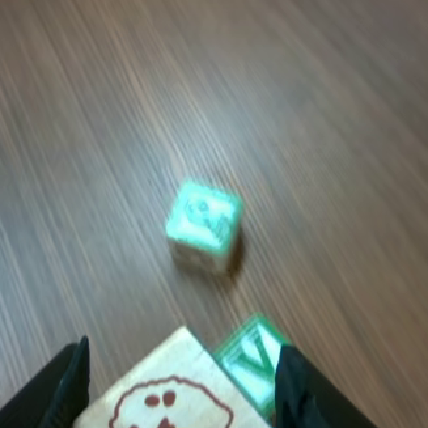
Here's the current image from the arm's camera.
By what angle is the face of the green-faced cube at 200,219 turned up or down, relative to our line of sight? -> Up by 22°.
